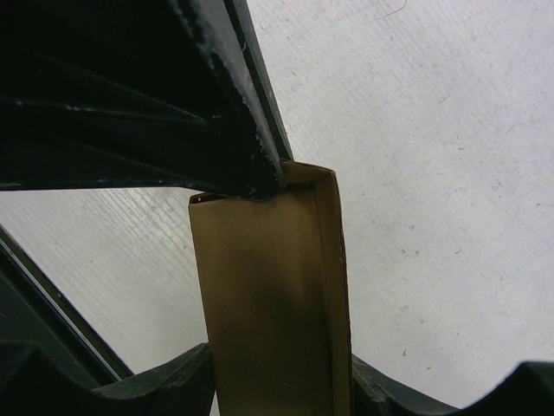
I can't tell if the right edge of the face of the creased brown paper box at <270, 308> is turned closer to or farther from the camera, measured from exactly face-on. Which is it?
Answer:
closer
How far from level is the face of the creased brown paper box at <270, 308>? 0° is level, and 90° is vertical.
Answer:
19°
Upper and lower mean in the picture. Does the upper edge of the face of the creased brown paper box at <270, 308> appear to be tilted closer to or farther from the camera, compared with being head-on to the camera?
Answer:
closer
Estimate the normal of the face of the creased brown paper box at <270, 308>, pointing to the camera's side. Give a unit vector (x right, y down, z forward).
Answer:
(-0.23, 0.14, -0.96)
